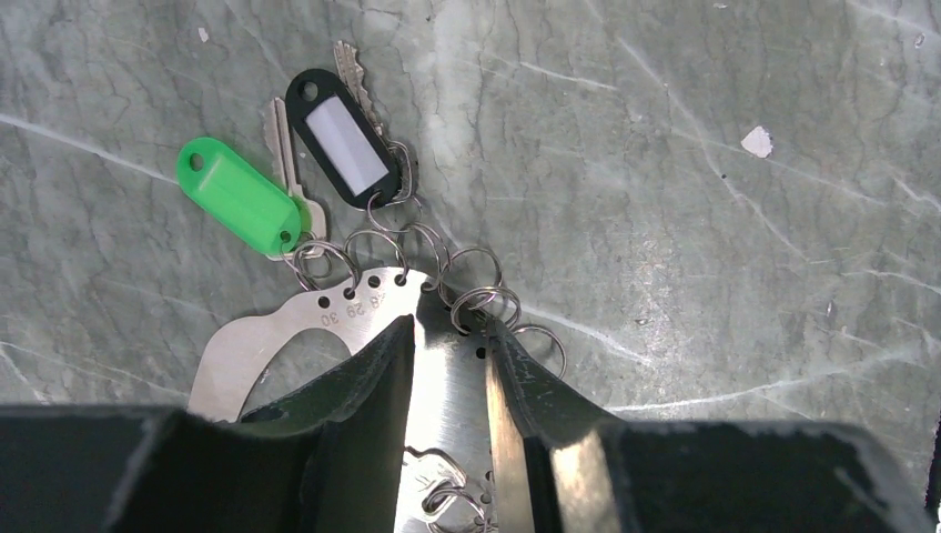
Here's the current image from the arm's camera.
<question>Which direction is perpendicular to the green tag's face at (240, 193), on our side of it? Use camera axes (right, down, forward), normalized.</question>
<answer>x=-0.02, y=0.19, z=-0.98</answer>
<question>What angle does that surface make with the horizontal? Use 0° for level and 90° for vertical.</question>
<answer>0 degrees</answer>
